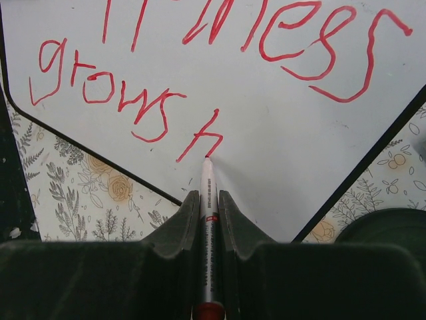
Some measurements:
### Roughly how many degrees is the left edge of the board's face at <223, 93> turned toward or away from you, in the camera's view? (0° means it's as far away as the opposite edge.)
18 deg away.

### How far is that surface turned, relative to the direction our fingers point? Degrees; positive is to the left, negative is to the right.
20

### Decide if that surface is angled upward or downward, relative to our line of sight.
Down.

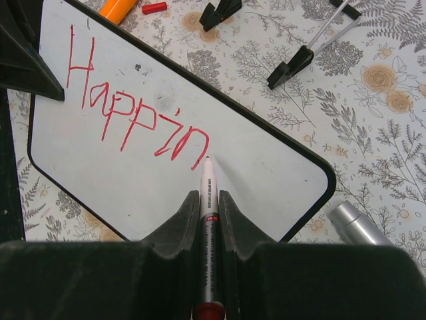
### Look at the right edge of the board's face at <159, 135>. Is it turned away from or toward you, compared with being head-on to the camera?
Toward.

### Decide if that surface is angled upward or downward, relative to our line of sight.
Down.

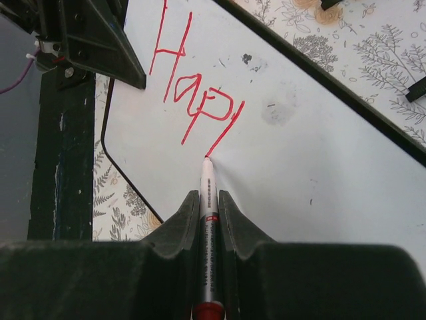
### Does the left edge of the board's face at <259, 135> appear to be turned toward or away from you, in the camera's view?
Away.

